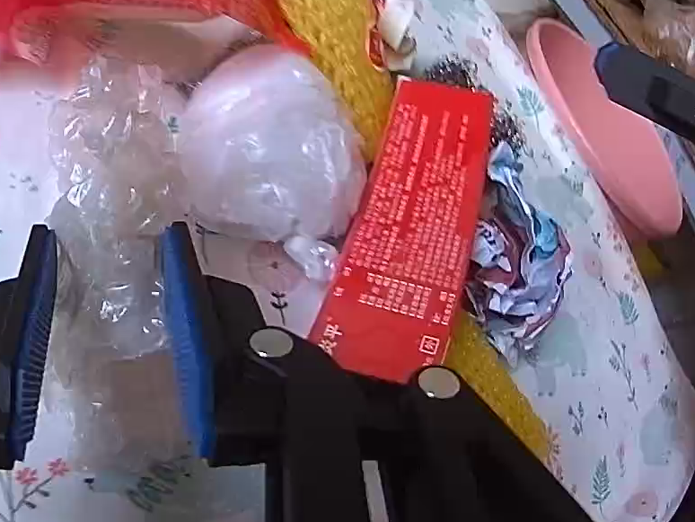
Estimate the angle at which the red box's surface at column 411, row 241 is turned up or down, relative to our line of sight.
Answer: Up by 34 degrees.
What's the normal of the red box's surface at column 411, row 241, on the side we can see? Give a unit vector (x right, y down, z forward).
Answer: x=0.01, y=-0.53, z=-0.85
